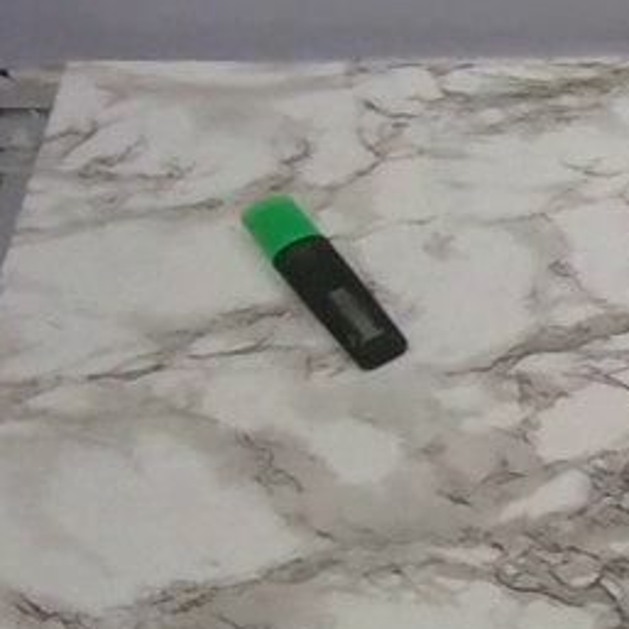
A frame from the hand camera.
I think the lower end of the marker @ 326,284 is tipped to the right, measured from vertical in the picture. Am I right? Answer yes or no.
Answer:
yes
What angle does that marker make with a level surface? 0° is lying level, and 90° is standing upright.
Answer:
3 deg
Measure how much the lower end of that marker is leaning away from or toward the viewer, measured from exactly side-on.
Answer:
toward by 43 deg
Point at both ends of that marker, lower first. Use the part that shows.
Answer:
390,361 and 257,201
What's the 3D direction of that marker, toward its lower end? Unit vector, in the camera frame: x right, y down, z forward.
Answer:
x=0.44, y=0.60, z=-0.67
